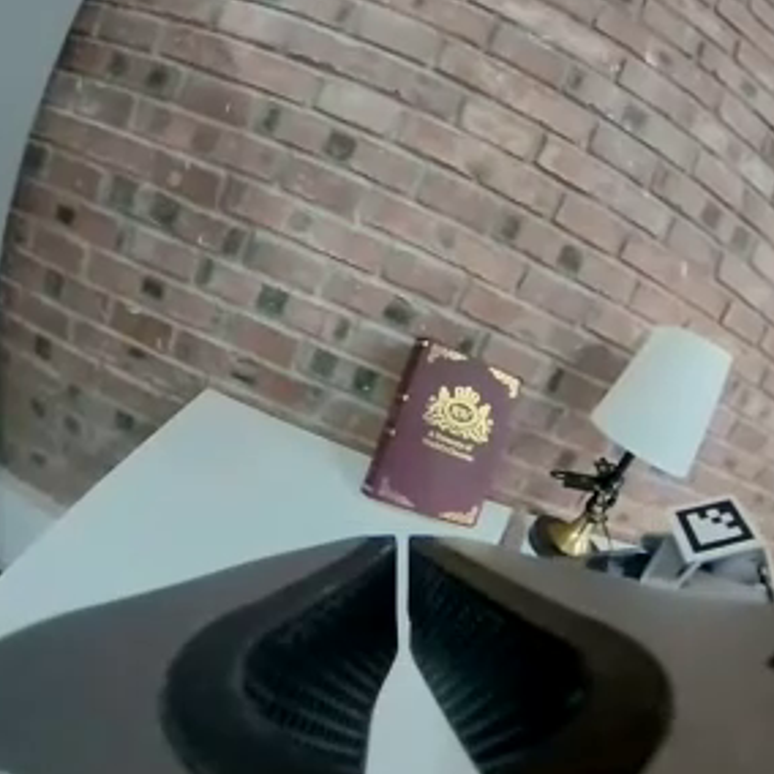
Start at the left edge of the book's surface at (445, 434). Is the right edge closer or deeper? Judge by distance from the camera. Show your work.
Normal (right, down, forward): (0.22, -0.02, -0.98)
Result: Deeper
